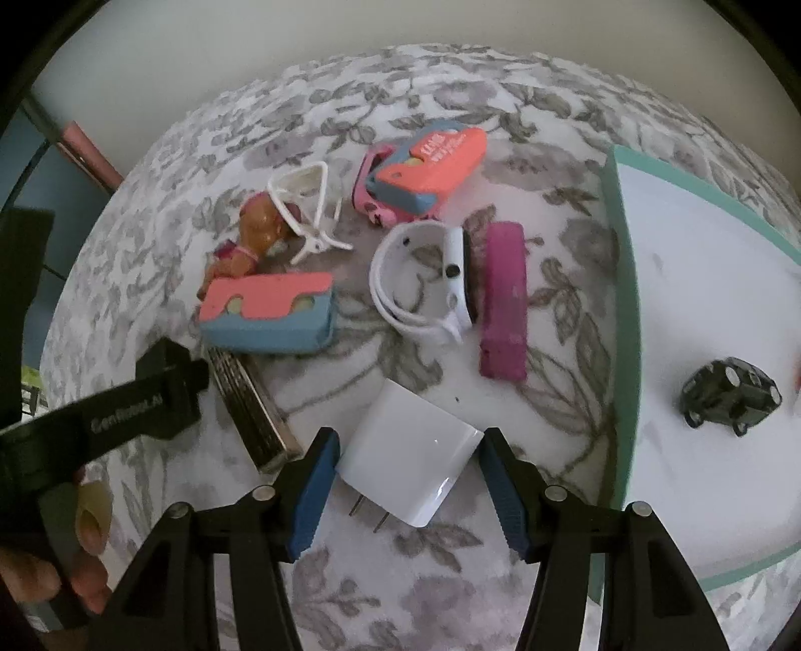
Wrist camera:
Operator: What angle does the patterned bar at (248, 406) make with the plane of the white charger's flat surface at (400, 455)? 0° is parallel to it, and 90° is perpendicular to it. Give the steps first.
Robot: Ends: upper (219, 344); lower (283, 466)
Axis, lower to upper (right, down, forward): [-0.62, -0.68, 0.40]
Other normal: [-0.29, -0.32, -0.90]
Result: 2°
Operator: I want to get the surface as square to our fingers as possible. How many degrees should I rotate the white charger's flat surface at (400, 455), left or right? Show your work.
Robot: Normal (right, down, forward): [-0.29, -0.32, -0.90]
Fingers: [0.02, -0.17, 0.99]
Result: Turn it right by 18°
